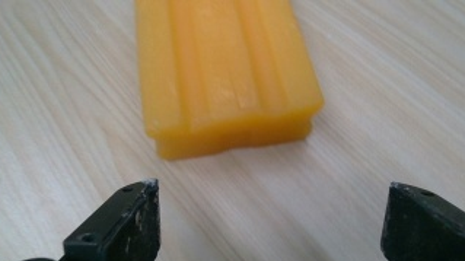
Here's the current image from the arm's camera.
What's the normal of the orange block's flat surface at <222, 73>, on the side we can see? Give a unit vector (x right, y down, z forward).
[0.01, -0.50, -0.87]
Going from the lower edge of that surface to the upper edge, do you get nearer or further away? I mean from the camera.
further away
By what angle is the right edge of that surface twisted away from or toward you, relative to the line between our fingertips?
away by 1 degree
